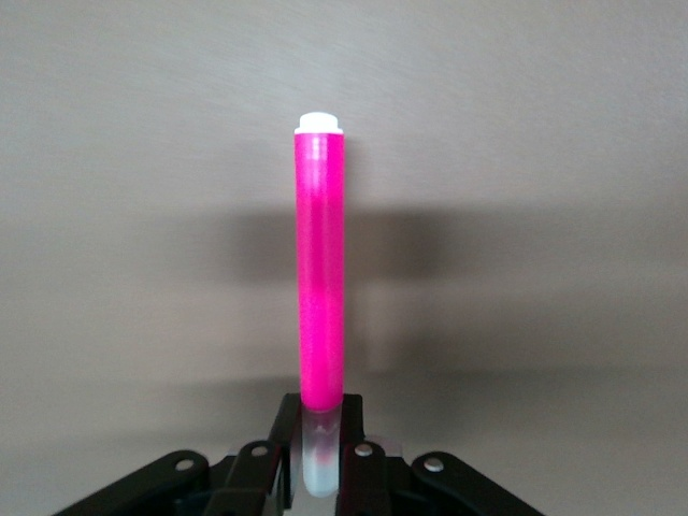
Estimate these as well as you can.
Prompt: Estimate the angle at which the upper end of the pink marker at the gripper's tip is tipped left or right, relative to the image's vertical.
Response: Right by 1°.

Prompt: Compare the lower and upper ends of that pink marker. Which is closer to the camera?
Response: The upper end.

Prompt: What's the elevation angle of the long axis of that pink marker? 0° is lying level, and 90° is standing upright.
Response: 3°.

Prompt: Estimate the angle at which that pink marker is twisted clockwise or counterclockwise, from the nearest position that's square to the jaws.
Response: Clockwise by 3°.

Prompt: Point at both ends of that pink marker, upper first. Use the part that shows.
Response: (322, 113) and (319, 410)

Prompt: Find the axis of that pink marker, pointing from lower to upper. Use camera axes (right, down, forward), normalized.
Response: (0.02, -0.96, -0.28)

